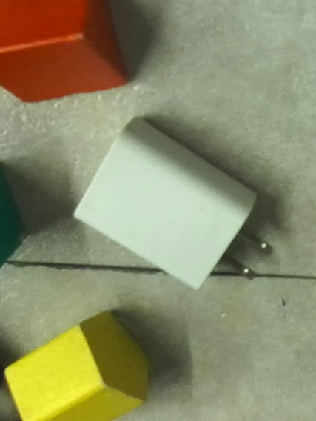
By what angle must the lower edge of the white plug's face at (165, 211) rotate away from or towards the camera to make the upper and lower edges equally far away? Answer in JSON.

{"turn": "towards", "degrees": 20}

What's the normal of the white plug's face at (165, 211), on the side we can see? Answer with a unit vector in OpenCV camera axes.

[-0.21, 0.34, -0.92]

